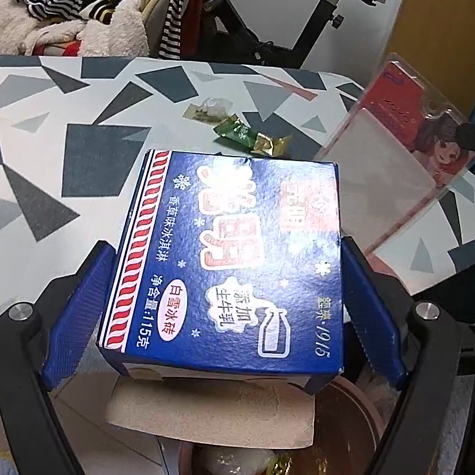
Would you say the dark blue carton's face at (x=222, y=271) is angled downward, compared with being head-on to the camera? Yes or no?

no

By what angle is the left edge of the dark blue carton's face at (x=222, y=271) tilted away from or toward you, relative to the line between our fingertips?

away from me by 4 degrees

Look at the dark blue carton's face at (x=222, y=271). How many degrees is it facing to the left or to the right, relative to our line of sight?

to the left by 3 degrees

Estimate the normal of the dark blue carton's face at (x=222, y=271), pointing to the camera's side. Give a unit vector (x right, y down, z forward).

[-0.02, -0.50, -0.87]

